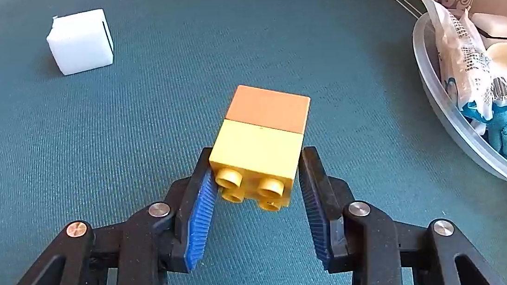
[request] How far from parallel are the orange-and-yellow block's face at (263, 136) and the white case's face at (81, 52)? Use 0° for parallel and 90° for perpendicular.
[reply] 89°.
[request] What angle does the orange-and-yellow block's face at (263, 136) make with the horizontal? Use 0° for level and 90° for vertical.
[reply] 4°.
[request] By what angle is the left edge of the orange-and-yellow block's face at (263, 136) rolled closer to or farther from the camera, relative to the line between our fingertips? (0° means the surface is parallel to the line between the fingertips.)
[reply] 0°.
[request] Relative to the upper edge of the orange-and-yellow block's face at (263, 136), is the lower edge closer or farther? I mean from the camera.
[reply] Closer.
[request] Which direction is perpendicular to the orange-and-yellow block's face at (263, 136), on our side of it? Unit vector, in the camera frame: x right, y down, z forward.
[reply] x=-0.02, y=-0.51, z=-0.86
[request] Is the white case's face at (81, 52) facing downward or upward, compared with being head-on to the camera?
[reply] Down.
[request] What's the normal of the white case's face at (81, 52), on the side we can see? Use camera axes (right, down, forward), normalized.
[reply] x=0.38, y=0.79, z=-0.49
